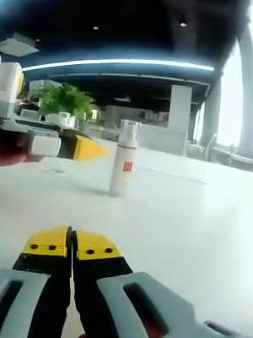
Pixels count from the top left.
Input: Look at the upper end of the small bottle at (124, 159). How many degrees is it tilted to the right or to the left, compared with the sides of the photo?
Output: right by 12°
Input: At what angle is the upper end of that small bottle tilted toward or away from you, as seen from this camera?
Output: toward by 6°
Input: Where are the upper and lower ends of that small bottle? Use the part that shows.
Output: (131, 120) and (116, 196)
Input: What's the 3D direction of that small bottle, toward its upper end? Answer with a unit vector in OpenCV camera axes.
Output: [0.20, -0.97, -0.16]
